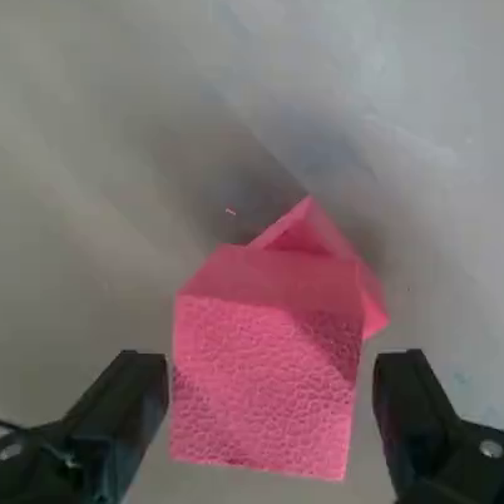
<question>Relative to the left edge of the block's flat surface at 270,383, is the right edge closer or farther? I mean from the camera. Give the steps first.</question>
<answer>Normal (right, down, forward): x=-0.19, y=0.24, z=-0.95
Result: Closer.</answer>
